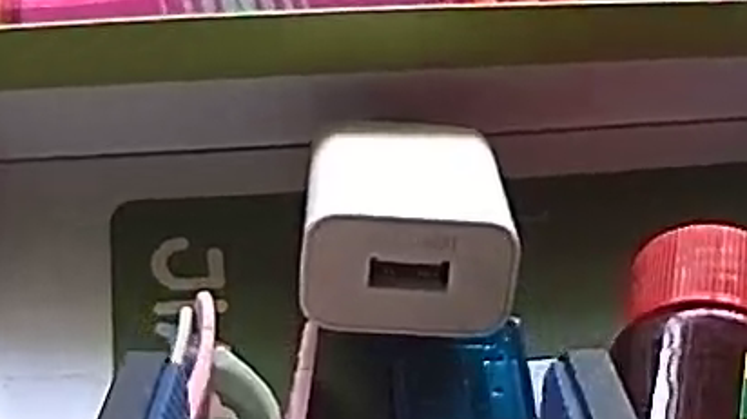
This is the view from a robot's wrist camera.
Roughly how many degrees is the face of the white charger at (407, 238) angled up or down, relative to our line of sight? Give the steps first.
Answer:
Normal (right, down, forward): (0.03, 0.37, -0.93)
Result: 24 degrees down
